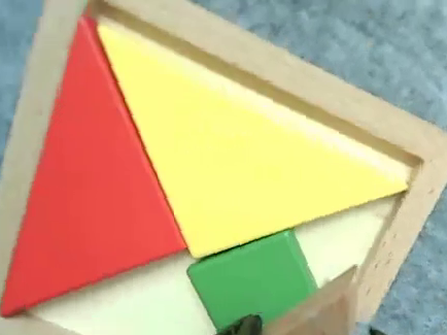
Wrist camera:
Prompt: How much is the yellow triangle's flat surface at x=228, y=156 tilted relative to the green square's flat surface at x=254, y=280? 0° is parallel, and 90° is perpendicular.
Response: 1 degree

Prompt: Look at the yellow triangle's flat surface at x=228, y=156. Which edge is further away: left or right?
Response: left

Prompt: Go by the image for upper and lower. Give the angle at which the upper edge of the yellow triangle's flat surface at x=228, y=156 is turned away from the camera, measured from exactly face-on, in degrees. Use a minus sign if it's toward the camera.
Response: -4

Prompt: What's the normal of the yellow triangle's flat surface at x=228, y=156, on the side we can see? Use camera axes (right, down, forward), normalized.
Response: x=-0.21, y=0.10, z=-0.97

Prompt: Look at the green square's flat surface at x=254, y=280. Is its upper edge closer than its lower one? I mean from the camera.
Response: yes

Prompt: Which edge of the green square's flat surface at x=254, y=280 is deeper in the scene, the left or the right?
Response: left

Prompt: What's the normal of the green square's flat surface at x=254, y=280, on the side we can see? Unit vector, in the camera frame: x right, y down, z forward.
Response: x=-0.20, y=0.11, z=-0.97

